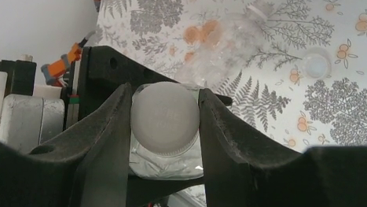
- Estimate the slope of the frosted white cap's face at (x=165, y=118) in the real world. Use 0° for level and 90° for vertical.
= 50 deg
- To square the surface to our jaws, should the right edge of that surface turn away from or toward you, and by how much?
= Turn it toward me by 3 deg
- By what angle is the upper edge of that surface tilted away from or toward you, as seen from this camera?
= Away by 2 deg
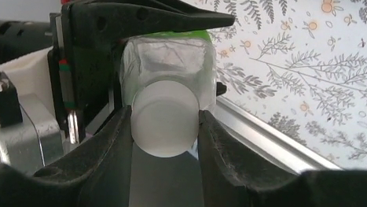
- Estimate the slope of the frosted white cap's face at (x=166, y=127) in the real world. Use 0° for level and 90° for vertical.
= 46 deg
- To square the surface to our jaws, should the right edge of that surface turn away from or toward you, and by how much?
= Turn it away from me by 2 deg
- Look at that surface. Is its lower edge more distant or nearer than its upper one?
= More distant
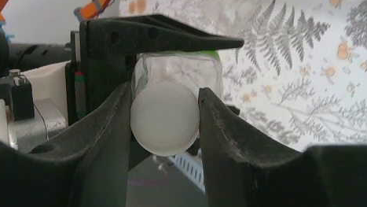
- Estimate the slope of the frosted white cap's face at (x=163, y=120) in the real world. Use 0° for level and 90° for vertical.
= 58 deg
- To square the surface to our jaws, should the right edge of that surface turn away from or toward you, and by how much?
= Turn it toward me by 4 deg
